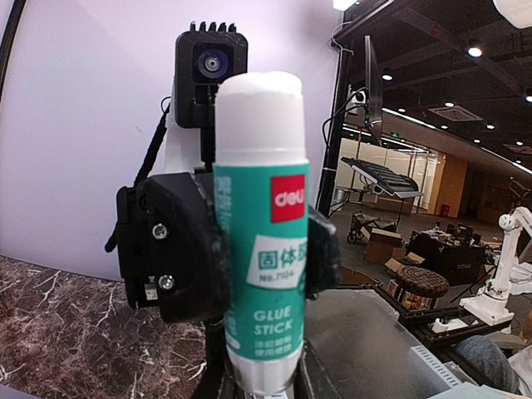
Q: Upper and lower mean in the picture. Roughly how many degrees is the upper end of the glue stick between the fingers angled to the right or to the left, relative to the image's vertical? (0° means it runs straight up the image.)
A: 1 degree left
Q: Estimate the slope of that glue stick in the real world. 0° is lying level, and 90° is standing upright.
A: 80 degrees
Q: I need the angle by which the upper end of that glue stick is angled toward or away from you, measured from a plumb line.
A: 0 degrees
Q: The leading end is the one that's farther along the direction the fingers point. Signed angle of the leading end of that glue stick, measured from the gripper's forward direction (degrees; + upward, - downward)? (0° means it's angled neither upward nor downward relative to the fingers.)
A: 75
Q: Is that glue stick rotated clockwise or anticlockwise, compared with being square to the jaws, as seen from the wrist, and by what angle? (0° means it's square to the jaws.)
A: 0 degrees
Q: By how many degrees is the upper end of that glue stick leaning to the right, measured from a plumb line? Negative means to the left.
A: -10
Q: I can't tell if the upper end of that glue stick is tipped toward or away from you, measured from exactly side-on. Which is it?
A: toward
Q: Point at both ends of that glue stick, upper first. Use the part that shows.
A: <260, 73> and <268, 394>
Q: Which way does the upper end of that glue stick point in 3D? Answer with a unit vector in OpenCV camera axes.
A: x=-0.02, y=-0.99, z=-0.14
